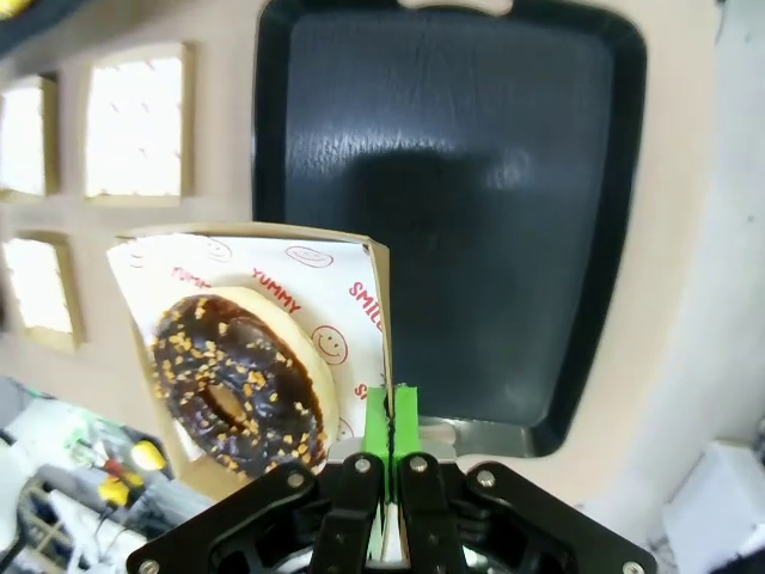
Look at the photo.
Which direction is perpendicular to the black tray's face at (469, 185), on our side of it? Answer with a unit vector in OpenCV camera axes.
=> [-0.16, 0.36, -0.92]
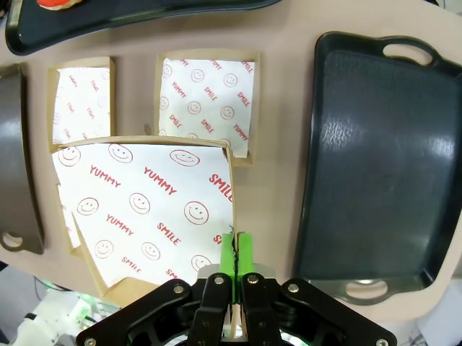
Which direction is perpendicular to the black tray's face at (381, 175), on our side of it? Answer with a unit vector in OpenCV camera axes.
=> [-0.10, 0.26, -0.96]
